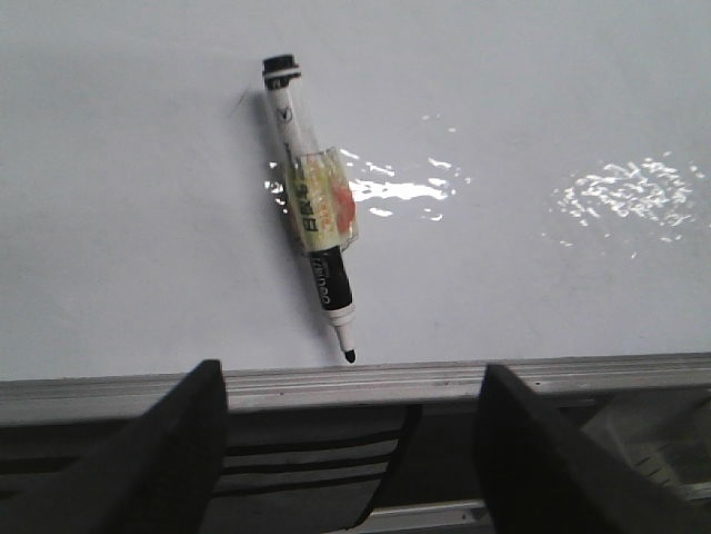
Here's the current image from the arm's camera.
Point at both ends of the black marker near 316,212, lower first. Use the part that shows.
351,362 and 279,56

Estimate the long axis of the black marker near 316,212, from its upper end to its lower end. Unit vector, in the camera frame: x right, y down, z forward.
[0.20, 0.92, 0.32]

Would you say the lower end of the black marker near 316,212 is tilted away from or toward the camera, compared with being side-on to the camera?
Away

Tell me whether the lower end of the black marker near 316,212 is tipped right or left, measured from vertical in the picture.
Right

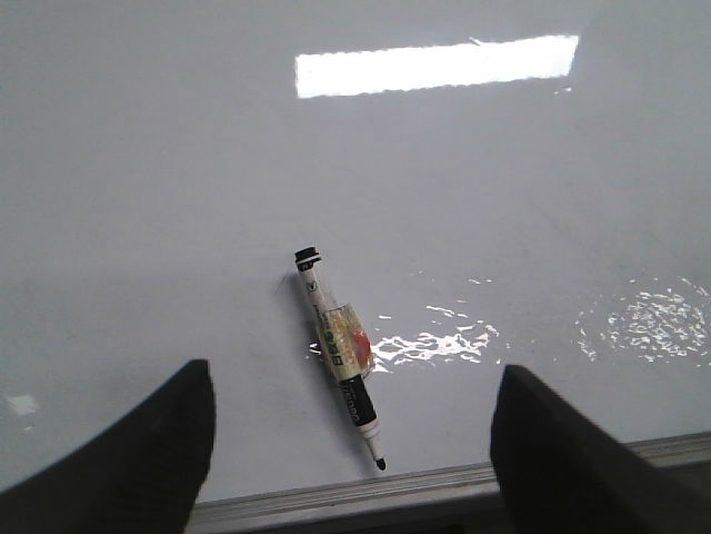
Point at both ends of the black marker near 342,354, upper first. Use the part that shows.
303,249 and 383,469

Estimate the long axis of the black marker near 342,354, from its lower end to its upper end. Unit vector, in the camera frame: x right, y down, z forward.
[-0.34, -0.94, -0.02]

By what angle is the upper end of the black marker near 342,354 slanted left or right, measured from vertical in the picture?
Left by 20 deg

